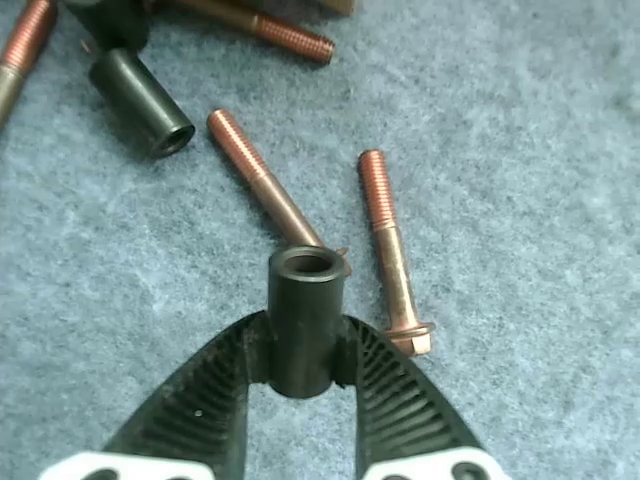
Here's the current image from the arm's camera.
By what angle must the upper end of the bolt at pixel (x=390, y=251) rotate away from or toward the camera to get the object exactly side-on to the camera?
turn it 5 degrees toward the camera

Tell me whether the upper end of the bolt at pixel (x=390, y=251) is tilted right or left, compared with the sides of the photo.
left

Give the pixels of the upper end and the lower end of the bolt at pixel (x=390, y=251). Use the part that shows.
(x=370, y=149) and (x=410, y=355)

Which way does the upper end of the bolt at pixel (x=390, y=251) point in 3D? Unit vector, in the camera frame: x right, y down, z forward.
(-0.17, -0.98, 0.14)

